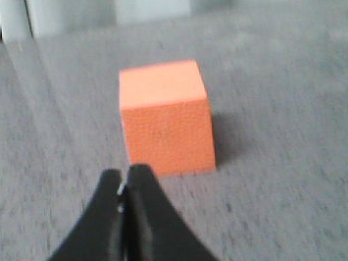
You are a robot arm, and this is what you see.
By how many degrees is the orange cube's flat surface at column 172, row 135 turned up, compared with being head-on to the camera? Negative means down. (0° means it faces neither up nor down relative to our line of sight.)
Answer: -36
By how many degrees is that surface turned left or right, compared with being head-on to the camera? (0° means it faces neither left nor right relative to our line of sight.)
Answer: Right by 2 degrees.
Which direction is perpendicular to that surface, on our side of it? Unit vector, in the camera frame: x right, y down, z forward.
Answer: [0.03, 0.57, -0.82]
